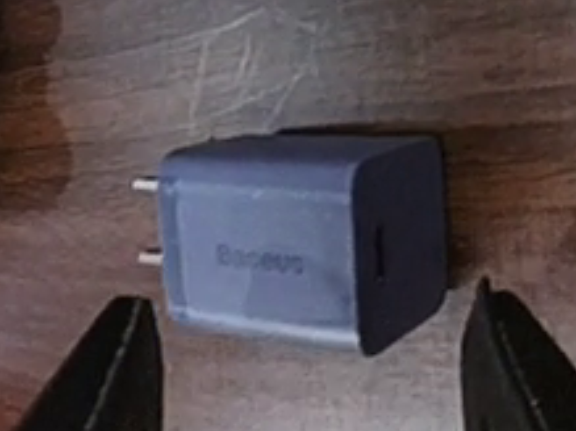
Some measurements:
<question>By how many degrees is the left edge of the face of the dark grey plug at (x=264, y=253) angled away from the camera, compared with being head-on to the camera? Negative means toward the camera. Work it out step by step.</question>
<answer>Normal (right, down, forward): (-0.56, 0.21, -0.80)
Result: 37</answer>
